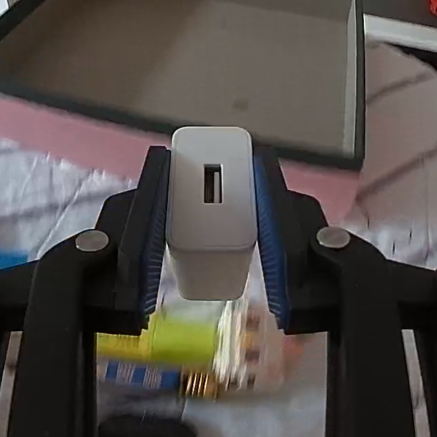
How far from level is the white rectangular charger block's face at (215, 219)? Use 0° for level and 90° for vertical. 7 degrees
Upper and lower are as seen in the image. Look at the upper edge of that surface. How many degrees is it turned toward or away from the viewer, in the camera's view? away by 24 degrees
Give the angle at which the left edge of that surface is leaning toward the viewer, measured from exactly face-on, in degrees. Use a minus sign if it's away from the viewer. 2
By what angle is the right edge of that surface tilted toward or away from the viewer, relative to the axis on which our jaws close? away by 1 degree
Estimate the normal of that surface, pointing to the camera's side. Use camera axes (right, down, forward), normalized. (0.04, -0.41, -0.91)
